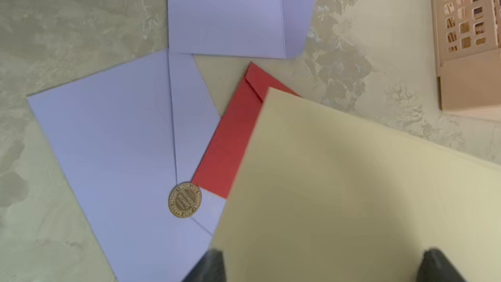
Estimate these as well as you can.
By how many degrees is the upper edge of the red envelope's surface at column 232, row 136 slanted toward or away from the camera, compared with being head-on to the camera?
Away by 2°
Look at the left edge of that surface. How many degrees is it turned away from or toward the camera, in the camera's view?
Toward by 18°
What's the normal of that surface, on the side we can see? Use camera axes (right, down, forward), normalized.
[0.36, -0.03, -0.93]
